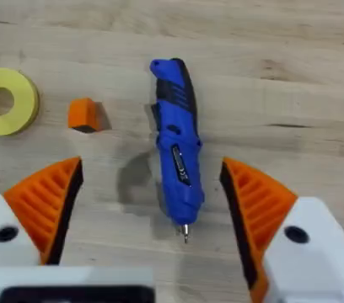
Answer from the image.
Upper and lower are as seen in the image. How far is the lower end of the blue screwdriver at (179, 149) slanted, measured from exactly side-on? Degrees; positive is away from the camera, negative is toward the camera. -3
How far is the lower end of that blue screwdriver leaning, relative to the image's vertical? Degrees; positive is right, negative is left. 4
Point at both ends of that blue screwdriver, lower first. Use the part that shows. (186, 242) and (172, 57)
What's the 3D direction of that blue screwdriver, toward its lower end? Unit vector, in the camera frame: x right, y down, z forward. x=0.07, y=1.00, z=-0.04
